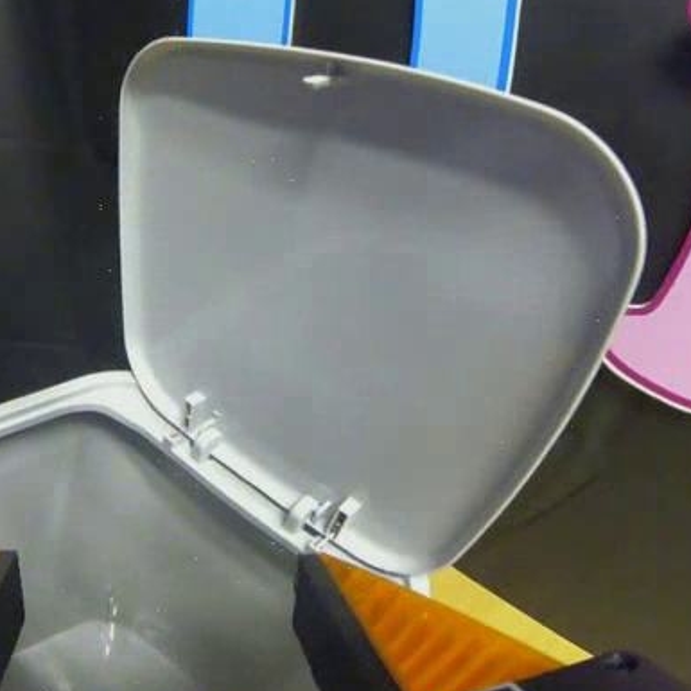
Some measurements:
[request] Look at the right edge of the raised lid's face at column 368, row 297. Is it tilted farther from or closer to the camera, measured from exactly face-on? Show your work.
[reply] Normal (right, down, forward): (-0.52, 0.34, -0.78)
Result: Closer.
